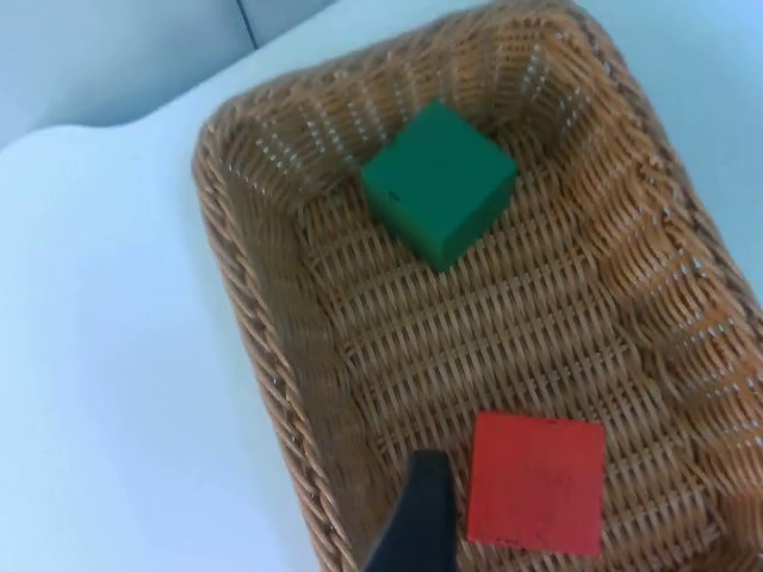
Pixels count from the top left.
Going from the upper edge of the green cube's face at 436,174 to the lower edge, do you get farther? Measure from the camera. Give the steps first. Normal (right, down, forward): x=-0.09, y=-0.26, z=-0.96
Result: no
